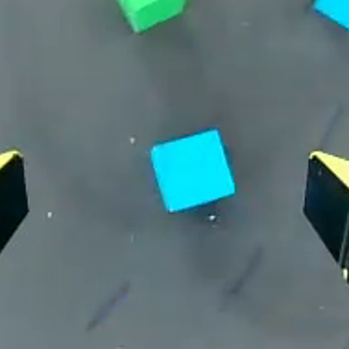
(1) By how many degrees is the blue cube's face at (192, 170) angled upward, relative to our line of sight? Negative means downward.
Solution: 3
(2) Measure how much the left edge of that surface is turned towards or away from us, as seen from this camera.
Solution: Towards by 3°.
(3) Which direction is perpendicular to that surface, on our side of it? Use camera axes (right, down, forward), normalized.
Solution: [0.01, -0.04, -1.00]
